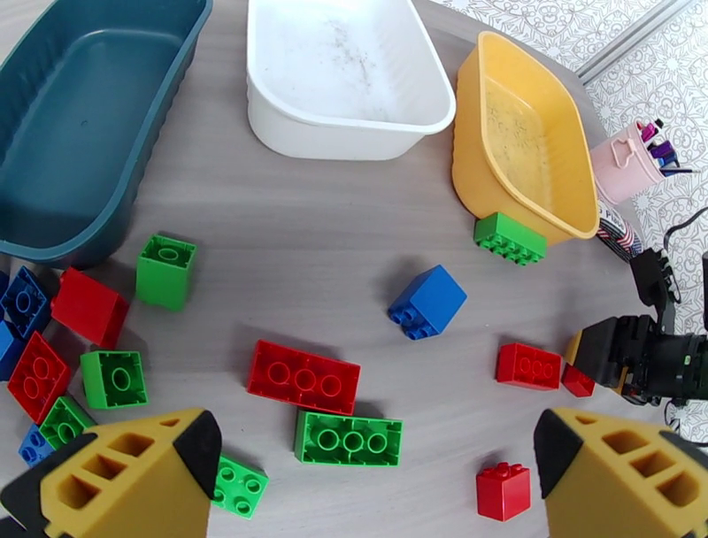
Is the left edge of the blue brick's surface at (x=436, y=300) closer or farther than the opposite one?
Closer.

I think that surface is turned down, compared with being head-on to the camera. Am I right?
No.

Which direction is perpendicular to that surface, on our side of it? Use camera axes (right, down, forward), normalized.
(0.39, -0.27, -0.88)

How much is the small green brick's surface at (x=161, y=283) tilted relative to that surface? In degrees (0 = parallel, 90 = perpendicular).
45 degrees.

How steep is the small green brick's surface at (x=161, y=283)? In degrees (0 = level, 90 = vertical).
46 degrees.

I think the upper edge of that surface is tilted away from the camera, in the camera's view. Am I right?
No.

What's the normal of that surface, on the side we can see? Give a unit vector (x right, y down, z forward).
(0.20, 0.47, -0.86)

